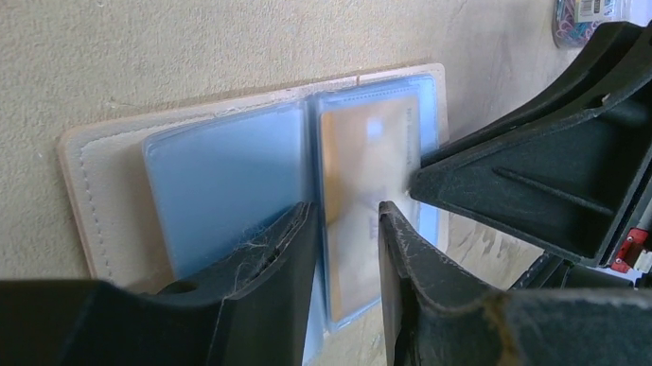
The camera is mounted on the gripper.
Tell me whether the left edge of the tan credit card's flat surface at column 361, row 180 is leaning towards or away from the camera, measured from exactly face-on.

Towards.

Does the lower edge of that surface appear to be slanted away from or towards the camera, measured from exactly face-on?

Away.

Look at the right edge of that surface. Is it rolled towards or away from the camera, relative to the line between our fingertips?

Away.

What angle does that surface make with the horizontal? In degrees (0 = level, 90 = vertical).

4°.

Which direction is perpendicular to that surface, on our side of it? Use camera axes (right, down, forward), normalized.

[0.62, 0.19, -0.76]

